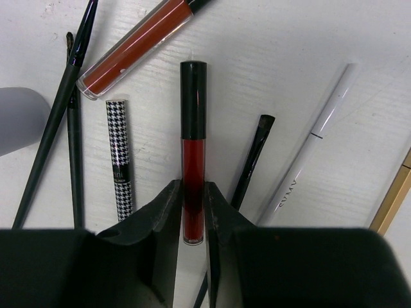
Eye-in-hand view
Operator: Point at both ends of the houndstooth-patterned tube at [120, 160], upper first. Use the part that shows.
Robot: [115, 100] and [126, 220]
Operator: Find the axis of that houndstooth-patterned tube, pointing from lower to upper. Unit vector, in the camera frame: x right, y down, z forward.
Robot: x=0.02, y=-0.96, z=-0.29
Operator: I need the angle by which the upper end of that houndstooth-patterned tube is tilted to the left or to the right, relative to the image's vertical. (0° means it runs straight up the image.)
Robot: 5 degrees left
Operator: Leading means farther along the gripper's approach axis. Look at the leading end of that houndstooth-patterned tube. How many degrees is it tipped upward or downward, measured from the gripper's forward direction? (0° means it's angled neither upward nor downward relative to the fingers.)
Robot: 57 degrees up
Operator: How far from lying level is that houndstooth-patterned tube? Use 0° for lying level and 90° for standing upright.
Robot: 1 degree
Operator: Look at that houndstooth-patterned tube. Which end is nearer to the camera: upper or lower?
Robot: Upper
